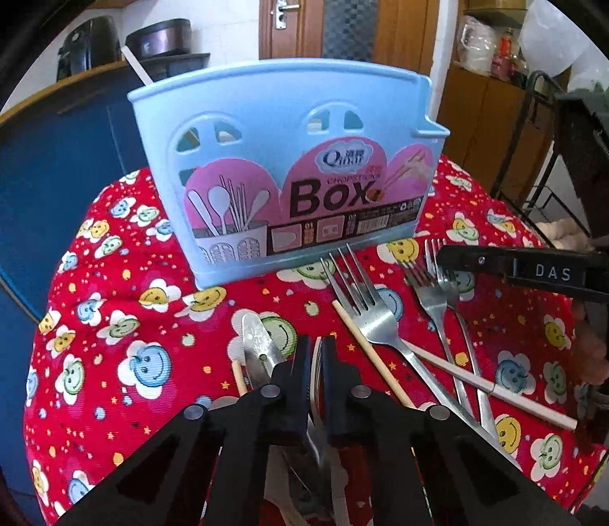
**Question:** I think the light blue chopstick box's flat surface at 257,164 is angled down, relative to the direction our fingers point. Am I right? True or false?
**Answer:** true

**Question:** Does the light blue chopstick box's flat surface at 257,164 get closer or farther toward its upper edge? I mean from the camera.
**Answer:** closer

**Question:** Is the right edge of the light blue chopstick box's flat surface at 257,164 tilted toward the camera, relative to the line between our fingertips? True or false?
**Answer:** false

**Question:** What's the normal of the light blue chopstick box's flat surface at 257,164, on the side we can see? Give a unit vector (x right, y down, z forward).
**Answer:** x=0.24, y=0.69, z=-0.68

